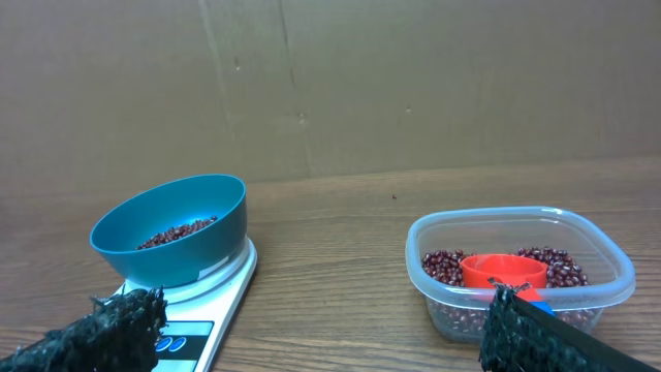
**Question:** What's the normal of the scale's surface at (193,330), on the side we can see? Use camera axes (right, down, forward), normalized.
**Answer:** [-0.14, -0.85, -0.51]

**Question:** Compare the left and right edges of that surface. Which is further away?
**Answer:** left

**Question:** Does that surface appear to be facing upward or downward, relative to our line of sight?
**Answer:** up

